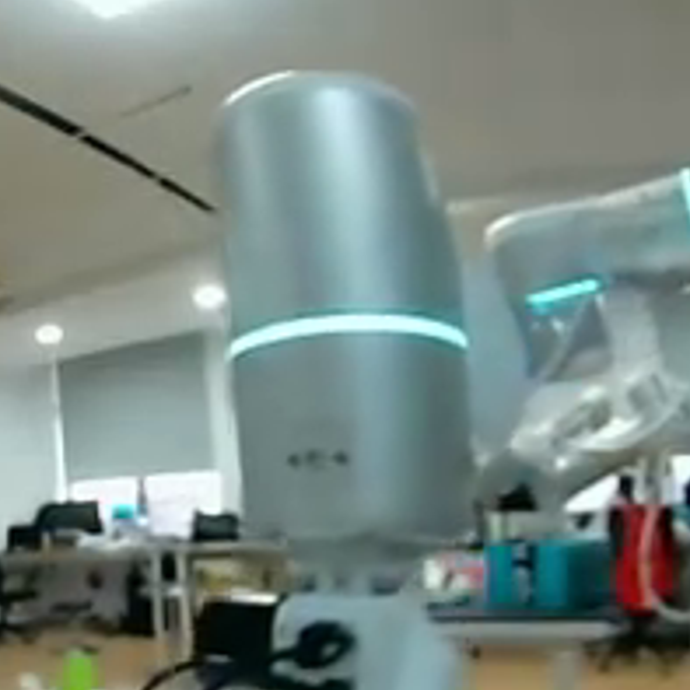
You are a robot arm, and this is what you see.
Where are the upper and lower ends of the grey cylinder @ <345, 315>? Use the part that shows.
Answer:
<318, 72> and <347, 561>
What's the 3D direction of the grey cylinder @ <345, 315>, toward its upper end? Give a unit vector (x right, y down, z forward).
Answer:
(-0.02, -0.98, 0.20)
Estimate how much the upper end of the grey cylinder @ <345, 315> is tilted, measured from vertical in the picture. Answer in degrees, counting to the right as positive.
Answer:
-3
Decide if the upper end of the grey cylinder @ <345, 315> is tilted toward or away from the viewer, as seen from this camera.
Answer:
Away
